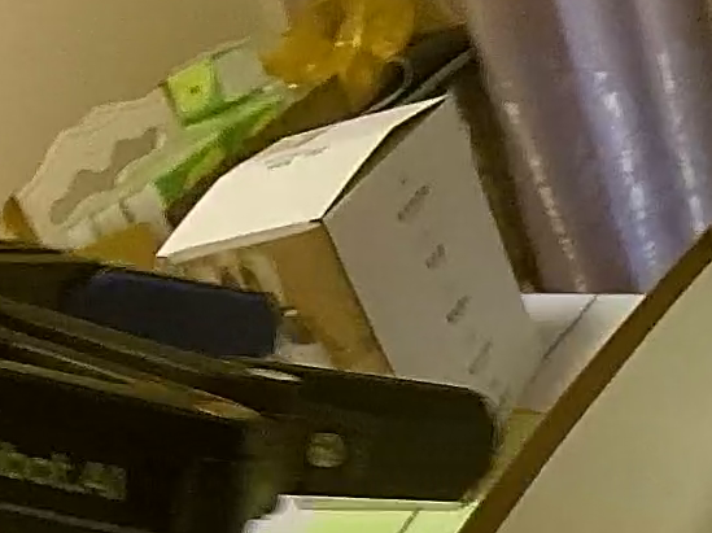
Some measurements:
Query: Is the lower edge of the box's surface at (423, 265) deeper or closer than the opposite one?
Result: Closer
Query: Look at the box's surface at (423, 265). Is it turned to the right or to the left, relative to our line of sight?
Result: Right
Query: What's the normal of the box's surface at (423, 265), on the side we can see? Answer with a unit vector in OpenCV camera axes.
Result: x=0.75, y=-0.11, z=-0.65
